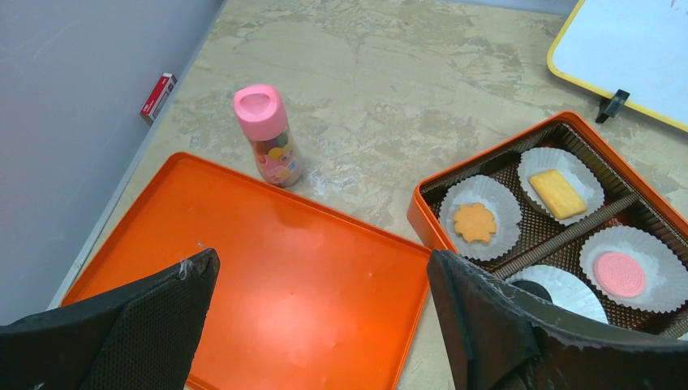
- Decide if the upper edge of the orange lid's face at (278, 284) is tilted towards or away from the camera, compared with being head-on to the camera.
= Away.
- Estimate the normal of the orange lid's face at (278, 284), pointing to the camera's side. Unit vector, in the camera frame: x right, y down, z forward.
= x=-0.04, y=-0.43, z=-0.90
